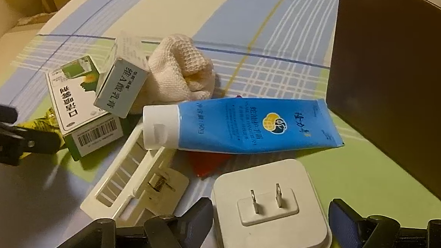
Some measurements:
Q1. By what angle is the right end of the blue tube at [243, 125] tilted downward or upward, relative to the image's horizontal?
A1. Upward by 1 deg

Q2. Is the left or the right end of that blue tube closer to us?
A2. The left end

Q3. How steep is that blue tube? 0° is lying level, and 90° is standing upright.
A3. 24 deg

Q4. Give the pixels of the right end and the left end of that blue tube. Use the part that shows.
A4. [343, 124] and [143, 127]

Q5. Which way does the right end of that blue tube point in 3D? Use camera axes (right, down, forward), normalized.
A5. (0.94, -0.01, 0.34)

